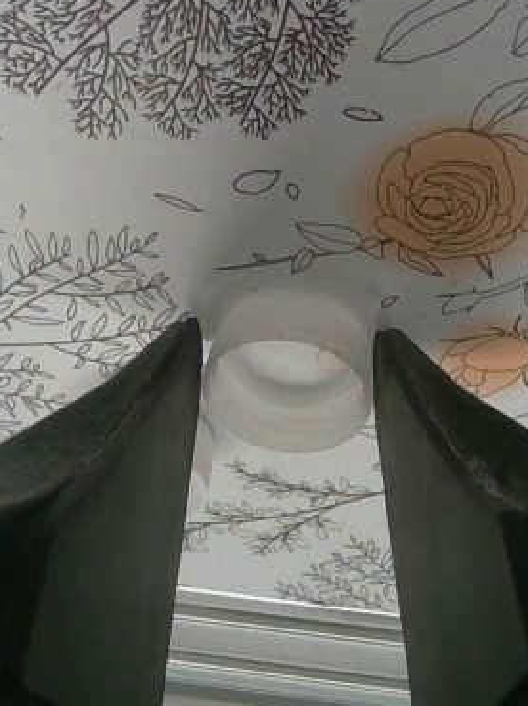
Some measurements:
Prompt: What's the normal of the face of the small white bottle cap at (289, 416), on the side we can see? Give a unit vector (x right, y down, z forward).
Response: [-0.15, 0.59, -0.79]

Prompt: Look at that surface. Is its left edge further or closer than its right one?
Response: Further.

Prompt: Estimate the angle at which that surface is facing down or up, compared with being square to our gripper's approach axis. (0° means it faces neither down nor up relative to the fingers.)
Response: 21 degrees up.

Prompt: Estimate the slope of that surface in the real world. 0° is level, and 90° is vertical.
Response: 8 degrees.

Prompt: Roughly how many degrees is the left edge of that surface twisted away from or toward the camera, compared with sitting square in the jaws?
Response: 7 degrees away from the camera.

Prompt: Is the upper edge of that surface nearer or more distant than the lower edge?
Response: Nearer.

